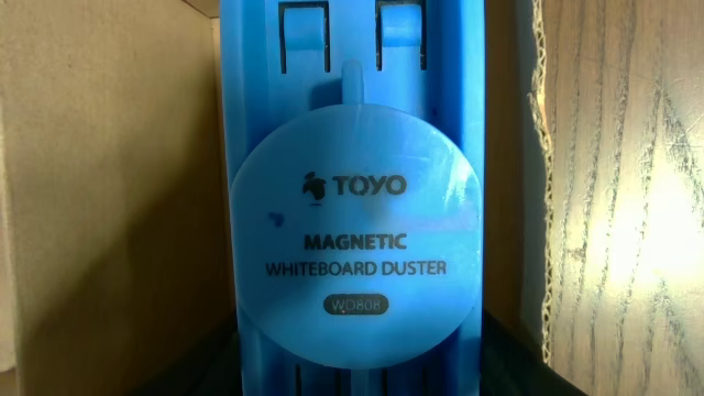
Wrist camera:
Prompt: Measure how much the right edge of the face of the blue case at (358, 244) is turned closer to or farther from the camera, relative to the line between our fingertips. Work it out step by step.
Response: Normal (right, down, forward): (-0.05, 0.06, -1.00)
Line between the fingertips: (1.00, 0.01, -0.01)
Result: Closer by 3 degrees.

